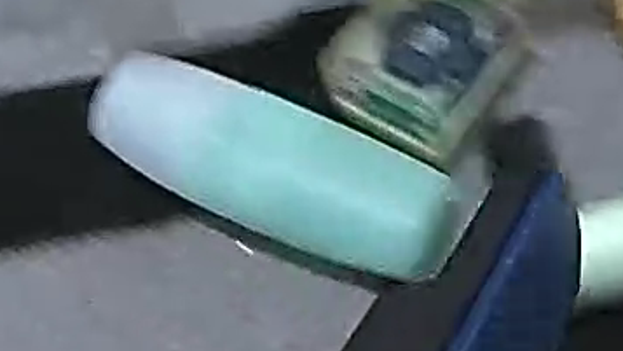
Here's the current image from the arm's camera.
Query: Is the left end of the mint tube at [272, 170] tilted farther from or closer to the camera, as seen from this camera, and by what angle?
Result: farther from the camera by 25 deg
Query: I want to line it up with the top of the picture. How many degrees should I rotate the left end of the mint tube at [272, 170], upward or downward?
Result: turn it downward by 26 deg
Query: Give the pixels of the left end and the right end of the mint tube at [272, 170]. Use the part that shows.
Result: [100, 78] and [450, 252]
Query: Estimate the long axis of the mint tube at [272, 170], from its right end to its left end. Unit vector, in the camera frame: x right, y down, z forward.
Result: [-0.85, -0.37, 0.38]
